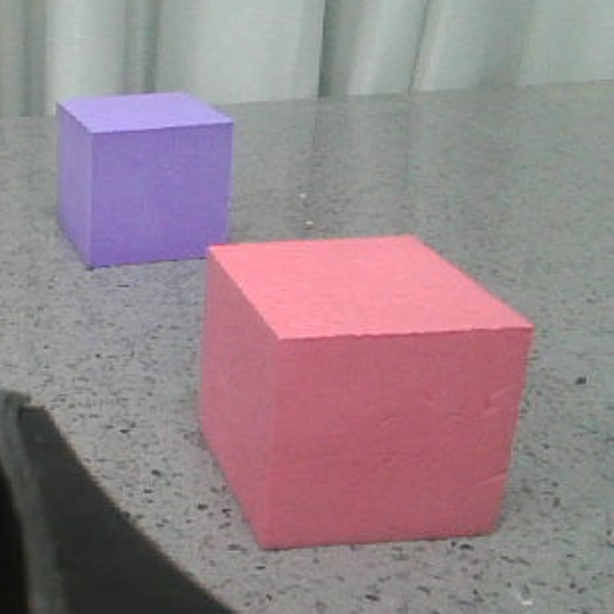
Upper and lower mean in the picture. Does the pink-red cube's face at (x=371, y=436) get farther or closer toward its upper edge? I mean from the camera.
closer
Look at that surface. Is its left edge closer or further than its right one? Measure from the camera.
closer
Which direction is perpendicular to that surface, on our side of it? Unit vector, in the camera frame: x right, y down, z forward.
x=0.32, y=0.42, z=-0.85
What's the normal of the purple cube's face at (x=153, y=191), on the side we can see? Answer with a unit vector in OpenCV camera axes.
x=0.44, y=0.41, z=-0.80
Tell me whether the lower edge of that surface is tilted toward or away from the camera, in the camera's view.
away
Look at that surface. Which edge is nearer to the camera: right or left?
left
